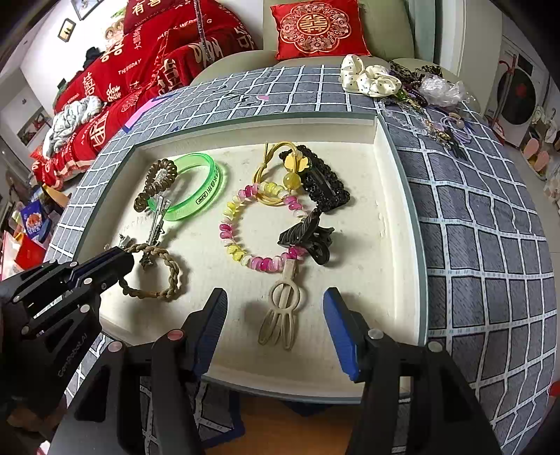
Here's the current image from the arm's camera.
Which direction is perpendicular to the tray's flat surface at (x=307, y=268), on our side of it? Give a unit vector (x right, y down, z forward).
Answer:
(-0.15, -0.50, -0.85)
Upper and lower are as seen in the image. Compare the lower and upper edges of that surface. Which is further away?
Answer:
upper
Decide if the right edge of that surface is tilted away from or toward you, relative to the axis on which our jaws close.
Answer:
toward
